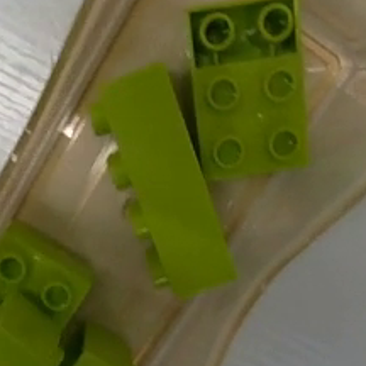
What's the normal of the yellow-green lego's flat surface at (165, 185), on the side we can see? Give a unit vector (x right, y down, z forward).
[0.13, 0.10, -0.99]
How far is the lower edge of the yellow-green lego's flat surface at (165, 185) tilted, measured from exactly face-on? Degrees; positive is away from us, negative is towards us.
6
